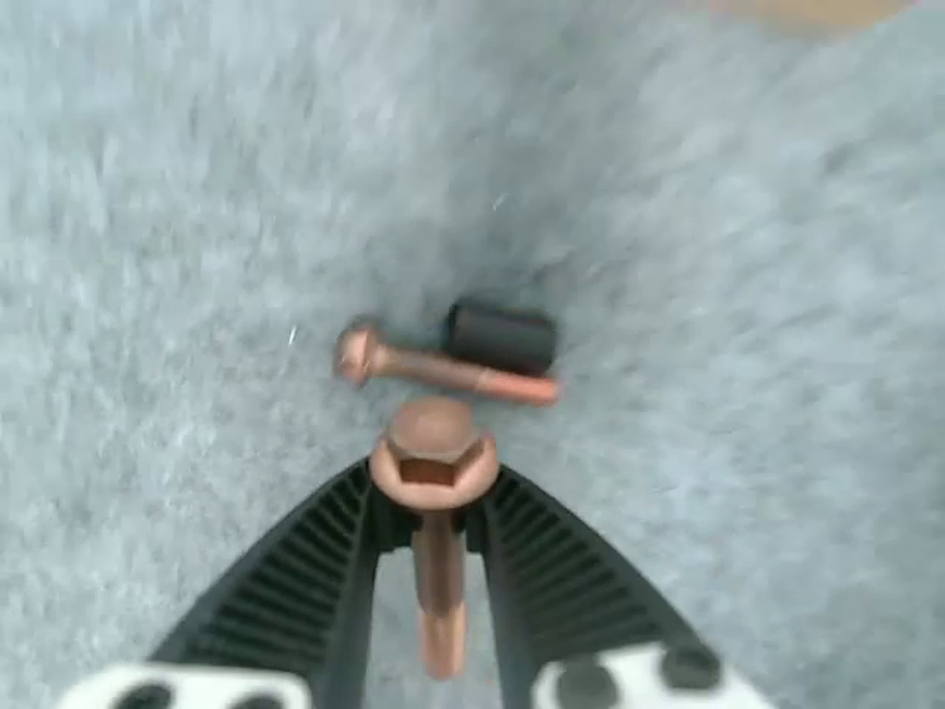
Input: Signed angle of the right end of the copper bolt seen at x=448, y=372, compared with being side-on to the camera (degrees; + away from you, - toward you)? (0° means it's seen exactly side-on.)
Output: 20
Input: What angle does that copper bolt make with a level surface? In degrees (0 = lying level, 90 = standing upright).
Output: 6°.
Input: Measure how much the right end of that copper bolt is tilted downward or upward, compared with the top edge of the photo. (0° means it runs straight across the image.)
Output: Down by 12°.
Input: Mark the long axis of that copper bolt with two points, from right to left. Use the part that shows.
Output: x=558, y=396 and x=336, y=348
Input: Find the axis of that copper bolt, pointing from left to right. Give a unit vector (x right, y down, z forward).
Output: [0.91, 0.21, 0.35]
